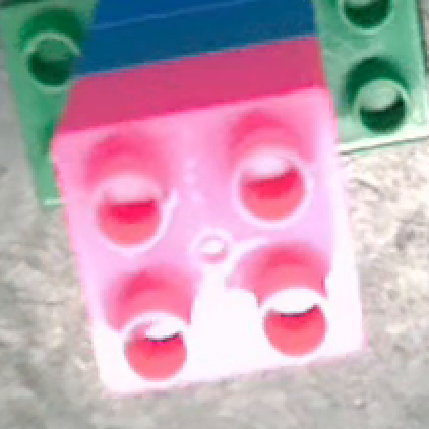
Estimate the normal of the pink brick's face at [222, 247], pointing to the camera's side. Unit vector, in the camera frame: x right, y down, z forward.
(0.05, 0.59, -0.81)
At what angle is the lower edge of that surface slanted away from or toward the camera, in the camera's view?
37° away.
